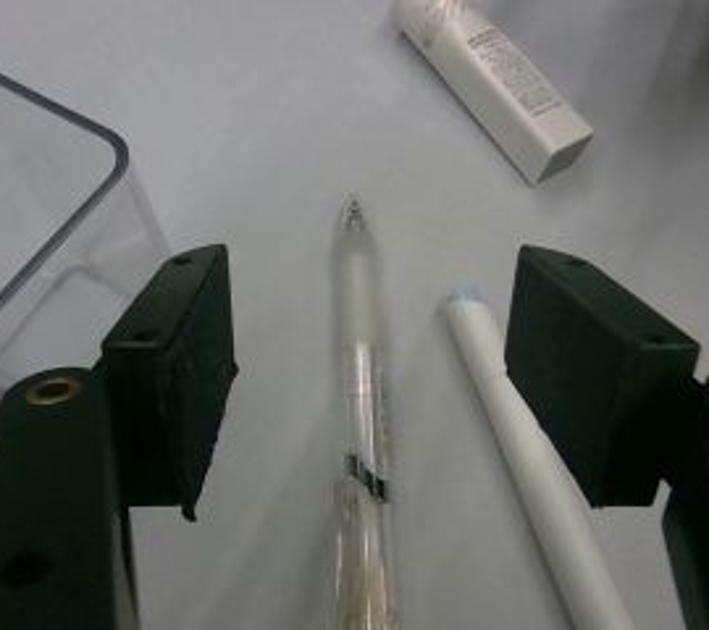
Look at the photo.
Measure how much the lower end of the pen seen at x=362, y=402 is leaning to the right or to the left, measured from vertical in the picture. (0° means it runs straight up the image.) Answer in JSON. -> {"direction": "right", "degrees": 2}
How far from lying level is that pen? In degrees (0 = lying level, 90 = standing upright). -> 0°
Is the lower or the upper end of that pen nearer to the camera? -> lower
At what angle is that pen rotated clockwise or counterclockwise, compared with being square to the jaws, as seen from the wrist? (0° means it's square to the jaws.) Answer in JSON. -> {"direction": "CCW", "degrees": 1}
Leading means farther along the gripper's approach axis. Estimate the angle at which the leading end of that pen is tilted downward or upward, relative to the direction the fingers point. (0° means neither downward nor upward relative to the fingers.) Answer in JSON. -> {"direction": "up", "degrees": 47}
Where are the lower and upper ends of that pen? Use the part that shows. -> x=369, y=628 and x=354, y=198
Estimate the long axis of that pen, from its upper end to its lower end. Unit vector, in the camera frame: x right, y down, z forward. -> [0.03, 0.91, -0.41]
